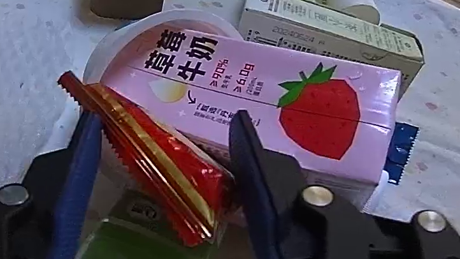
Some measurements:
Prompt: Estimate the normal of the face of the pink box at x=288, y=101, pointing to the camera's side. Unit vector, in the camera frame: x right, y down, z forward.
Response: (-0.19, -0.42, -0.89)

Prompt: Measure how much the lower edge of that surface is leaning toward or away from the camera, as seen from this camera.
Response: 29 degrees toward

